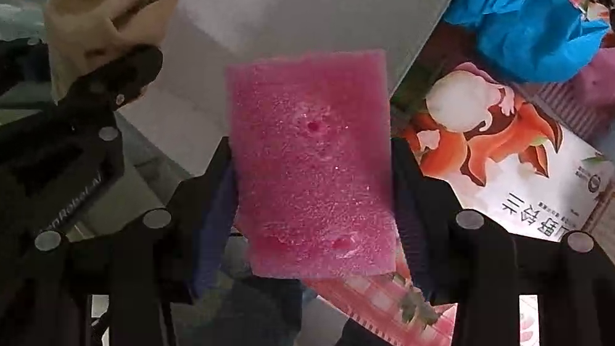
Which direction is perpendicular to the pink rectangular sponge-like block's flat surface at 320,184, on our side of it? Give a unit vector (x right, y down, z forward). x=-0.10, y=0.27, z=-0.96
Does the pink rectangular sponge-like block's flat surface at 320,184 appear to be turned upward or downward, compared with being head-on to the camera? down
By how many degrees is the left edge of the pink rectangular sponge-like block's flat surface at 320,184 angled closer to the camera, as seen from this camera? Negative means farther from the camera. -4
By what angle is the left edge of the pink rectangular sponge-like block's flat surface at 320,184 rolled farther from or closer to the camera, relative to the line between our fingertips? 5° farther
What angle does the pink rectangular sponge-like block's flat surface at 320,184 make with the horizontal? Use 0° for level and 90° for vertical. 5°
